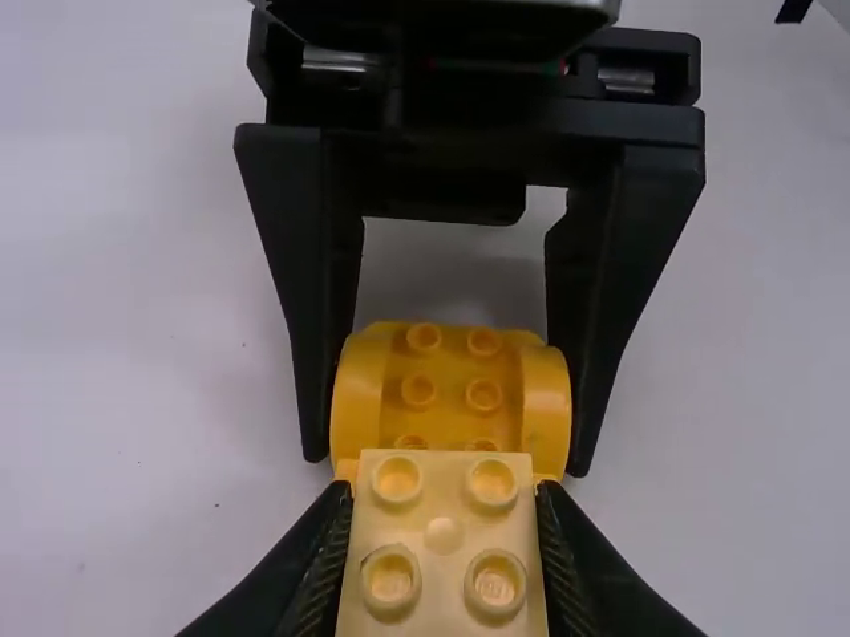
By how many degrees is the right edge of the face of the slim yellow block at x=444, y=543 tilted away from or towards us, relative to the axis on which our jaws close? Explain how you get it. Normal (right, down, forward): (0.02, -0.58, -0.81)
Line between the fingertips: (1.00, -0.01, -0.03)
Result: Away from us by 3°.
